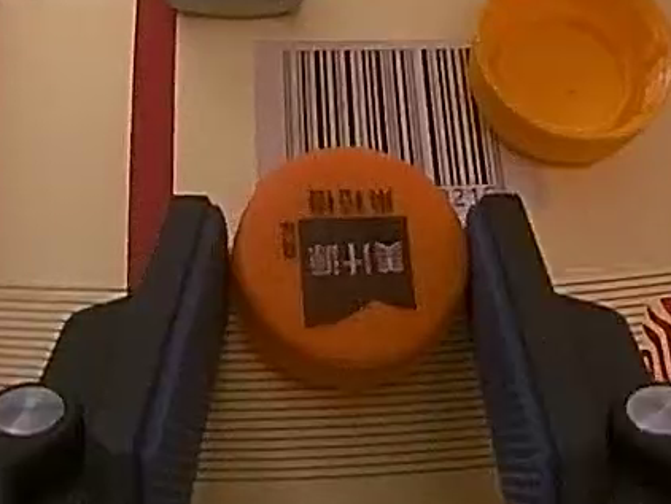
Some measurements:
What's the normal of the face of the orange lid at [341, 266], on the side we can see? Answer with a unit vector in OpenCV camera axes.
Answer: x=0.05, y=-0.31, z=-0.95
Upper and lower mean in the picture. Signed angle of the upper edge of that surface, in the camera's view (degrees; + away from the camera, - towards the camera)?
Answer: 17
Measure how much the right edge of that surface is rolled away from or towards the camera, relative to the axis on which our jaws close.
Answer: away from the camera by 3 deg
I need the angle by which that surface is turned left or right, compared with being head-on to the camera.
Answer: right by 3 deg
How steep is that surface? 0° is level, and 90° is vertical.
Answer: 6 deg
